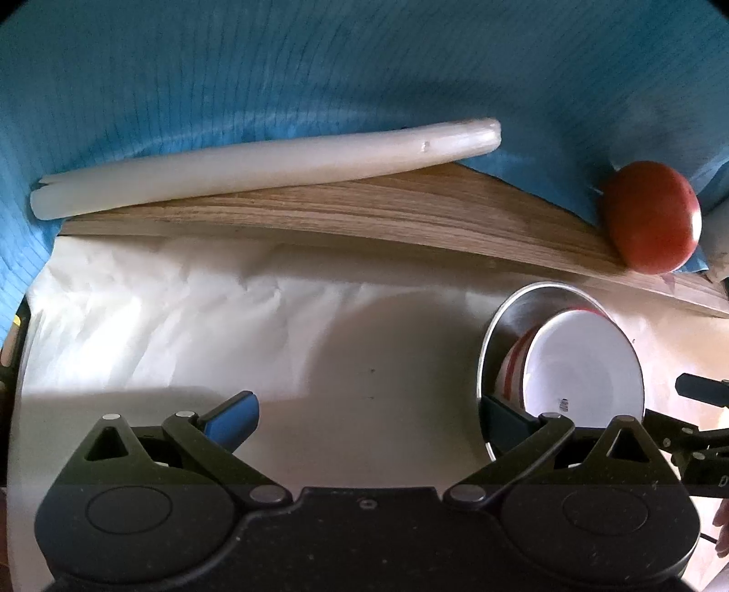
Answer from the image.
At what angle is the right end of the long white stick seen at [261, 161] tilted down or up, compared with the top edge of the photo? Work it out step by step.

Ends: right [500, 156]; left [33, 219]
Result: 8° up

